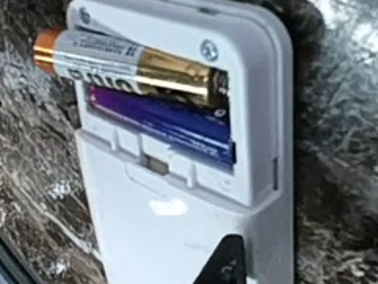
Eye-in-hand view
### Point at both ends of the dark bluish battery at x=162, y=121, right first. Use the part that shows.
x=239, y=147 and x=85, y=92

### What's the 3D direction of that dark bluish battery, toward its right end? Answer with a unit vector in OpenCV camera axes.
x=0.76, y=0.27, z=-0.59

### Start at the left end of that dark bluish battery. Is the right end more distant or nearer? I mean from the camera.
nearer

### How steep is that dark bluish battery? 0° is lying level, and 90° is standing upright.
4 degrees

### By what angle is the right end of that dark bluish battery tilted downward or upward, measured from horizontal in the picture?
down by 20 degrees

